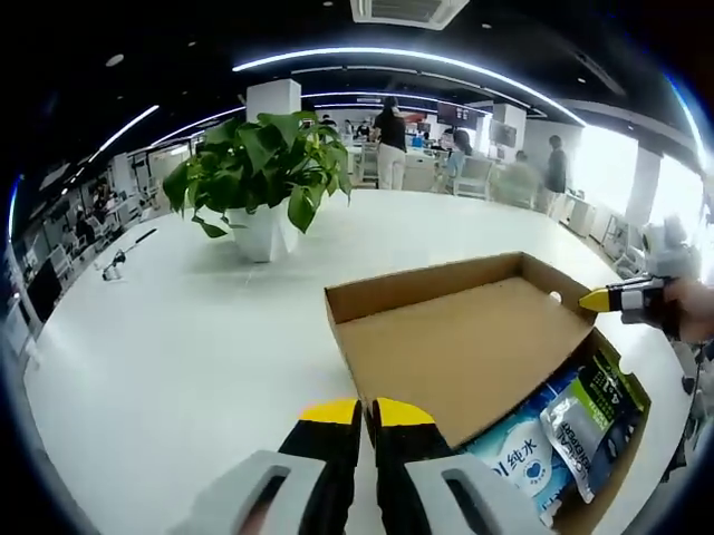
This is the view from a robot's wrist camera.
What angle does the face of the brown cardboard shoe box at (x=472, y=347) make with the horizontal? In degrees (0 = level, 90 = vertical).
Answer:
4°.
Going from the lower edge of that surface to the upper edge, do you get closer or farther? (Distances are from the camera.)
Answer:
Farther.
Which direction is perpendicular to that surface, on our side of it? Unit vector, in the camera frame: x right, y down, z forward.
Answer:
(-0.04, -0.87, -0.49)
